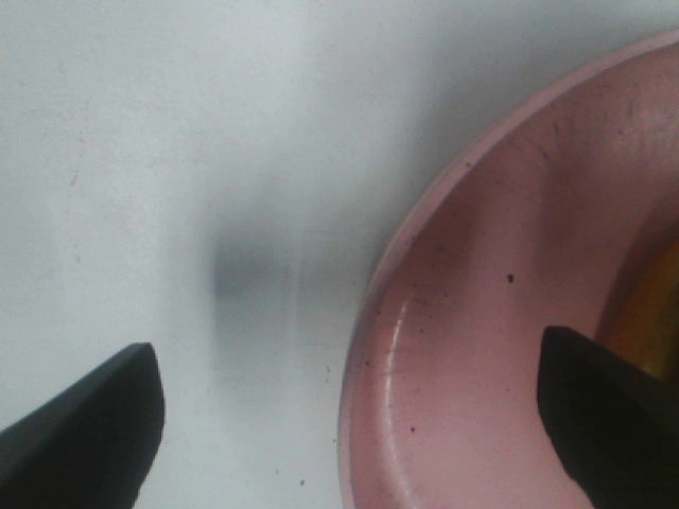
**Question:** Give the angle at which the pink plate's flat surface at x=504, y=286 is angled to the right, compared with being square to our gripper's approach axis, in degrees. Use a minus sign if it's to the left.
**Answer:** 5

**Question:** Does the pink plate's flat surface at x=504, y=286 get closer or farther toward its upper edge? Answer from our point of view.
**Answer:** closer

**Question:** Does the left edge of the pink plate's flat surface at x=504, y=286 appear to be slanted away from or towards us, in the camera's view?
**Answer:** towards

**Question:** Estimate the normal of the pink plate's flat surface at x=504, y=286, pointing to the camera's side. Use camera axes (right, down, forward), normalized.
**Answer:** [0.11, 0.32, -0.94]

